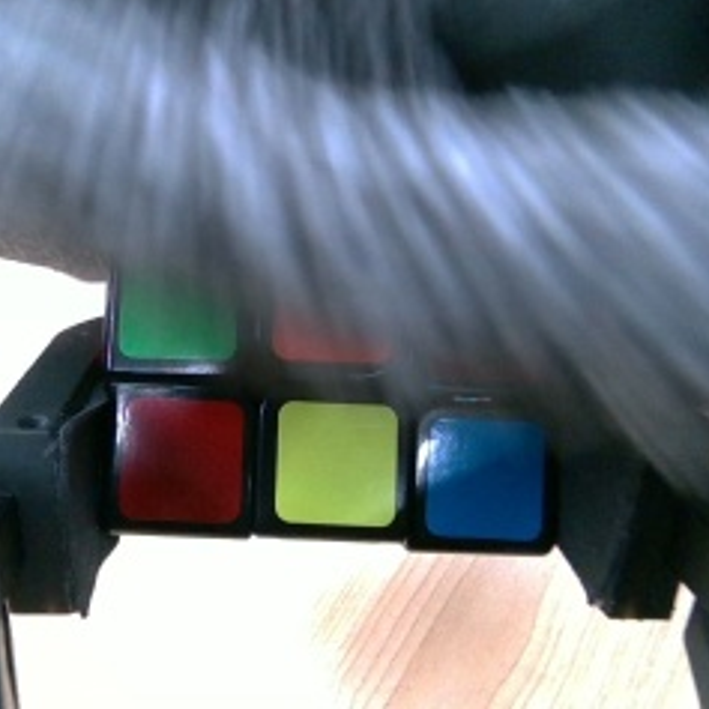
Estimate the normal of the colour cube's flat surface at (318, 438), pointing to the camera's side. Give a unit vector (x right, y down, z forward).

x=0.11, y=0.07, z=-0.99

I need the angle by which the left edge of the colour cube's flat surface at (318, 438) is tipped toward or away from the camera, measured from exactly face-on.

3° toward

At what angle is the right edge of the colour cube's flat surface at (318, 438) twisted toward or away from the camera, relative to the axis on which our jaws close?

3° toward

